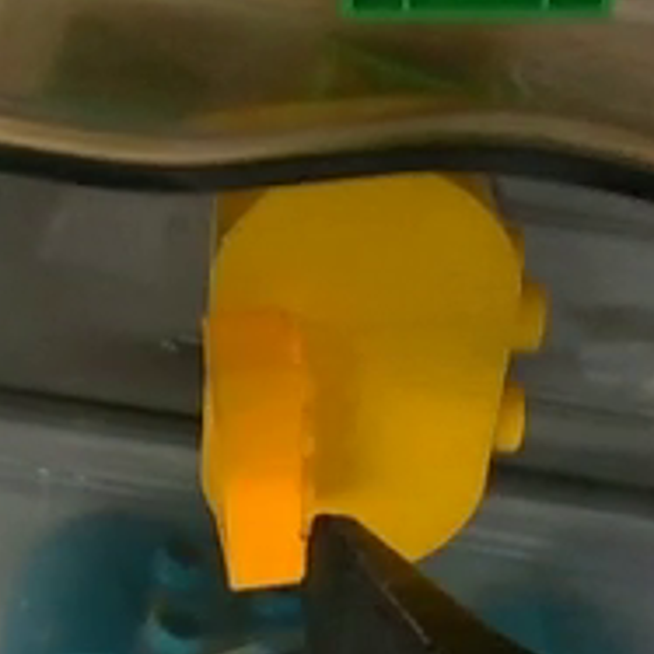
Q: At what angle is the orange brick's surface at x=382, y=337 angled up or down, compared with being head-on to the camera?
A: down by 30 degrees
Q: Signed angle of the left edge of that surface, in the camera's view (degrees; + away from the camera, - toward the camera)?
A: -5
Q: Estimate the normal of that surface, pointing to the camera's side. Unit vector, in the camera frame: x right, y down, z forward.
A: x=0.05, y=0.49, z=-0.87
